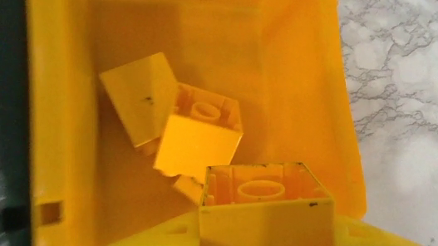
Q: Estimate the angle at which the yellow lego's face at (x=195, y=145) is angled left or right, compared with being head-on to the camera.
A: Right by 3 degrees
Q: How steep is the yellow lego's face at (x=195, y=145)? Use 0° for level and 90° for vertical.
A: 35 degrees
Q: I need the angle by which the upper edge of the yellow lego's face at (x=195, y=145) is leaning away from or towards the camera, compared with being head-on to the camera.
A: Towards by 29 degrees
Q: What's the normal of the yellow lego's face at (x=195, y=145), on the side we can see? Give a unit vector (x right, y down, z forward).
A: (0.11, 0.43, -0.90)
